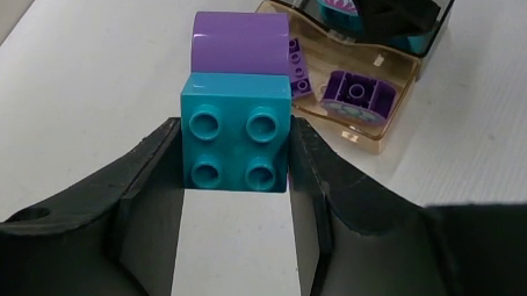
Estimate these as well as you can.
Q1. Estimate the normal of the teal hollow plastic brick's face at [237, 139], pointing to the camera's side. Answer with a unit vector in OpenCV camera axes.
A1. (0.00, 0.40, -0.92)

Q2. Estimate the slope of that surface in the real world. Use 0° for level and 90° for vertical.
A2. 41°

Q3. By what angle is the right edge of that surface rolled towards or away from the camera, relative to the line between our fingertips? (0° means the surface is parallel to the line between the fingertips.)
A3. towards by 1°

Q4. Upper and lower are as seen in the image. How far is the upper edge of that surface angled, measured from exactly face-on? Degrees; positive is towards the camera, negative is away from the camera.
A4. 23

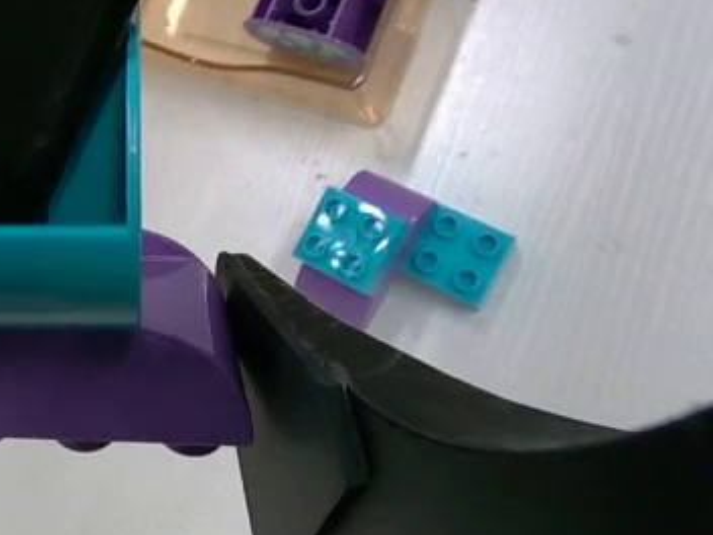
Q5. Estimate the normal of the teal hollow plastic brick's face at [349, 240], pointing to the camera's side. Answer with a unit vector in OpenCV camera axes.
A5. (-0.13, -0.12, -0.98)

